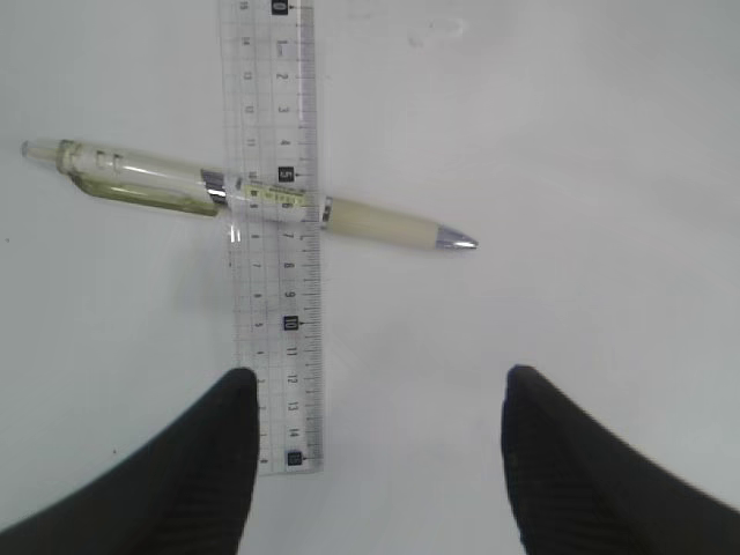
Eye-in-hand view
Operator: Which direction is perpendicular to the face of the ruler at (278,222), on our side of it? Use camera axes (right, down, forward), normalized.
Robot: (0.07, 0.22, -0.97)
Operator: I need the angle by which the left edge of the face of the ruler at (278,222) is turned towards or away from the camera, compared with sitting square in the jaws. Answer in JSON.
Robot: {"direction": "towards", "degrees": 5}
